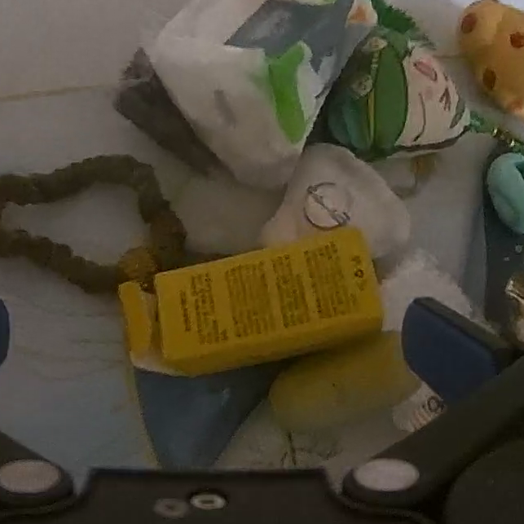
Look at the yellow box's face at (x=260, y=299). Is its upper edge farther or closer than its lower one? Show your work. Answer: Normal (right, down, forward): [-0.09, -0.33, -0.94]
Result: farther
